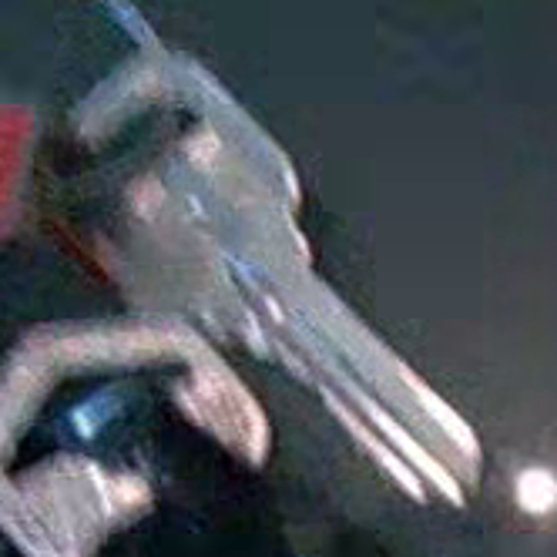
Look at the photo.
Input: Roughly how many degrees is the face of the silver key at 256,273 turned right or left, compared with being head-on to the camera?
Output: Left by 19 degrees
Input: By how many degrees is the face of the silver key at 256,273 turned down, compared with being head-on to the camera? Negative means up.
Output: -22
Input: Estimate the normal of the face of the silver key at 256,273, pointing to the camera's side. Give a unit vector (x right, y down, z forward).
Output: [-0.29, -0.35, -0.89]
